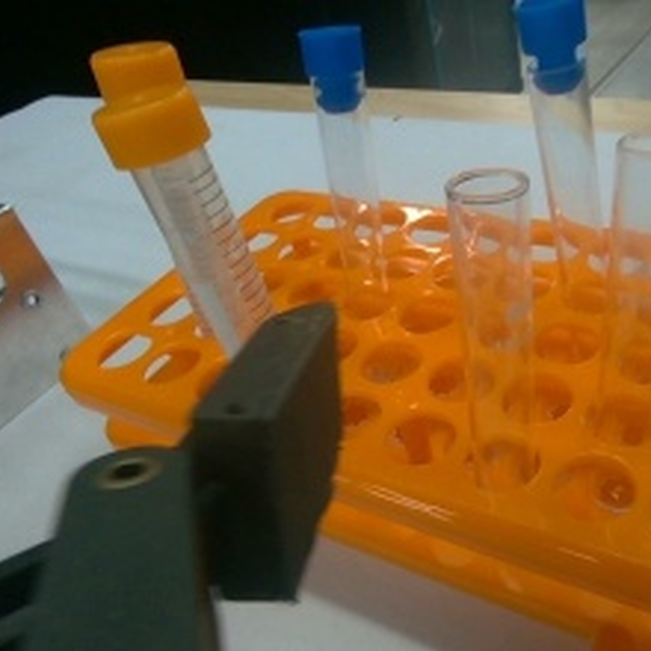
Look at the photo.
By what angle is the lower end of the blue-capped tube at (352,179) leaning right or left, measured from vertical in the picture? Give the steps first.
Ends: lower (372,315); upper (329,26)
Result: 9° right

